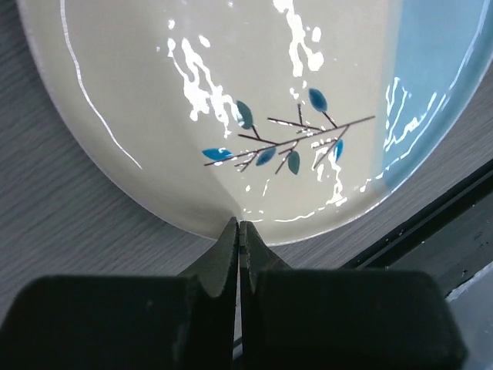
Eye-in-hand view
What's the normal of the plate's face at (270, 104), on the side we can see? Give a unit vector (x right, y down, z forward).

[0.35, 0.42, -0.84]

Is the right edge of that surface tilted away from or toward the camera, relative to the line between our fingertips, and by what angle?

Away from the camera by 20 degrees

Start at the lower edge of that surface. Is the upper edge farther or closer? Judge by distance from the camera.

Closer

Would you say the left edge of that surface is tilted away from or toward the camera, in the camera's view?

Toward the camera

